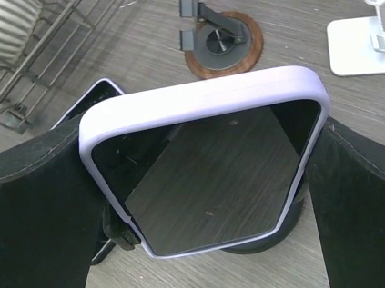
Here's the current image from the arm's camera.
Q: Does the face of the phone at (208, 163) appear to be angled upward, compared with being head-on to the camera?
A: no
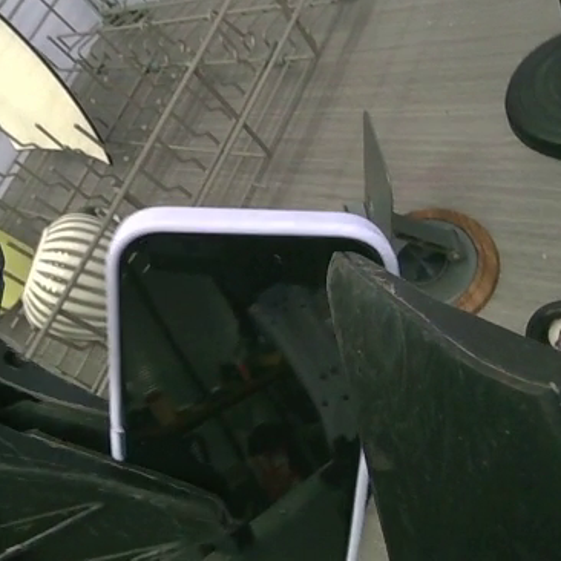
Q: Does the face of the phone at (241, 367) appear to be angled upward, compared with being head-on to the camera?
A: no
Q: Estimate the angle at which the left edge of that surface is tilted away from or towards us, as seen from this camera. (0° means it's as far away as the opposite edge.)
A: towards us by 3°
